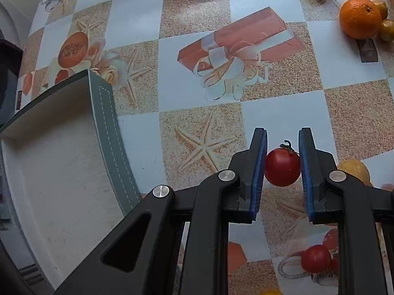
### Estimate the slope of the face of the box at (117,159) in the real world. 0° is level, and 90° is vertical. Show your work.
Normal (right, down, forward): x=0.92, y=-0.35, z=-0.17
Up: x=-0.25, y=0.01, z=-0.97
Result: 86 degrees

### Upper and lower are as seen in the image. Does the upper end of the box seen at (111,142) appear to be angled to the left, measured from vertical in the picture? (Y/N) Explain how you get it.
Ends: upper (102,68); lower (134,213)
Result: Y

